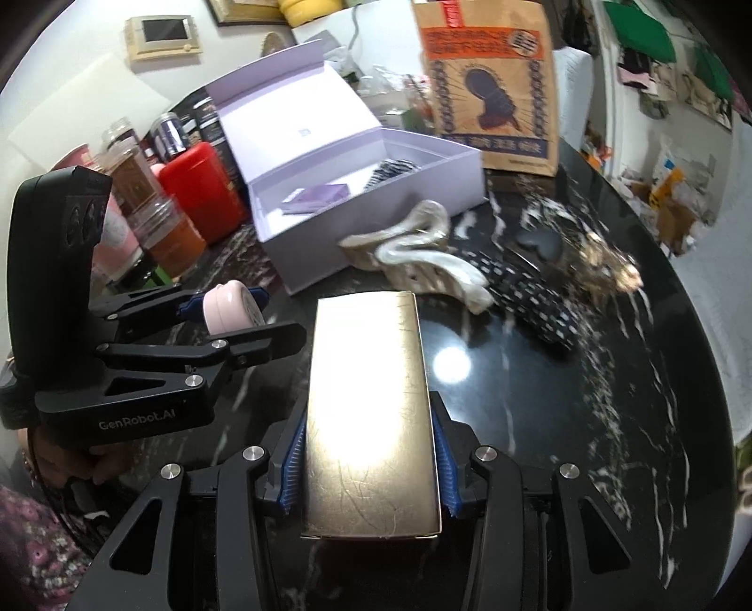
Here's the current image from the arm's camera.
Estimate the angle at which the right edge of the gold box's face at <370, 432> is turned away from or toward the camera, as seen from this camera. 8 deg toward
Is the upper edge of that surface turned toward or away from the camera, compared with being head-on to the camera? Away
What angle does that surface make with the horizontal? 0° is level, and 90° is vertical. 8 deg
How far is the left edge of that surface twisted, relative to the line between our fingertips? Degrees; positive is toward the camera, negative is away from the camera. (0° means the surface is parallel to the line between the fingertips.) -8
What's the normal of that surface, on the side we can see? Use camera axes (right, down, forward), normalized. x=-0.12, y=-0.66, z=-0.75
